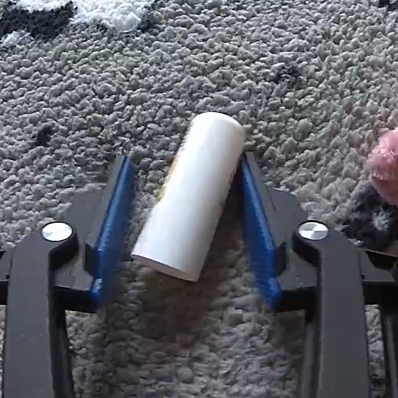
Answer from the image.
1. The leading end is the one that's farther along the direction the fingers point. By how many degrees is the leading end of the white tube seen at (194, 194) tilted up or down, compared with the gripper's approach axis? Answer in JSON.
{"direction": "up", "degrees": 40}
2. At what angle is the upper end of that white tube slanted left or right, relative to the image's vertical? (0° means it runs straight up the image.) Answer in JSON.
{"direction": "right", "degrees": 20}
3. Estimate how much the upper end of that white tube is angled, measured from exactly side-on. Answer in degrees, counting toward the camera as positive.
-16
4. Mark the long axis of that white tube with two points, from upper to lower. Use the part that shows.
(223, 114) and (164, 273)
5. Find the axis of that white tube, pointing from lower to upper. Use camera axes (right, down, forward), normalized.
x=0.32, y=-0.91, z=0.26
